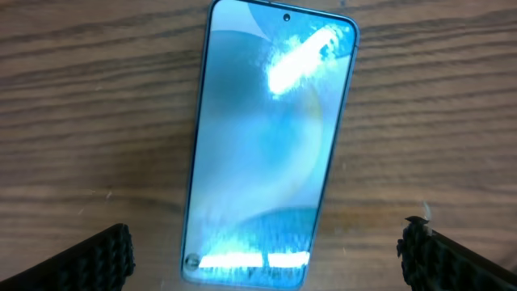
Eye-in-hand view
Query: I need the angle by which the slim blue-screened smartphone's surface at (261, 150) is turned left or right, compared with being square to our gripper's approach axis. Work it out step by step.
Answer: Normal (right, down, forward): (0.06, 0.22, -0.97)
Fingers: (0.01, -0.44, 0.90)
Result: right by 4°
